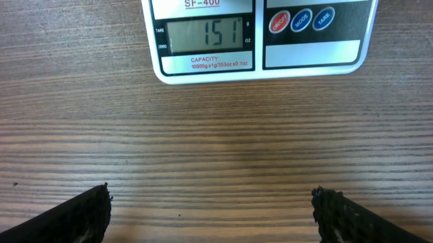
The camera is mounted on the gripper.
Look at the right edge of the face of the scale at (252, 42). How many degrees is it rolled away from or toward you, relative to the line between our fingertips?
0°.
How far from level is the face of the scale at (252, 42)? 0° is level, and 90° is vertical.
6°.
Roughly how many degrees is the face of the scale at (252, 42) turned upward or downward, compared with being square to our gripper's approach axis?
Upward by 2°.
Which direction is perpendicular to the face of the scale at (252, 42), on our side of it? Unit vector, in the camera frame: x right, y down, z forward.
(-0.01, 0.41, -0.91)
